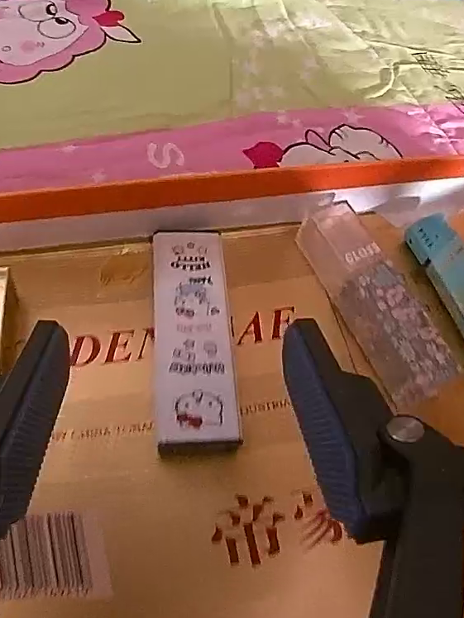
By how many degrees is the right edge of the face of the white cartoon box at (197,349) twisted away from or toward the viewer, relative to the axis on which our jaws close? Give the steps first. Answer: Normal (right, down, forward): x=0.16, y=-0.48, z=-0.86
Line between the fingertips: x=0.99, y=-0.01, z=0.11
Result: away from the viewer by 4°
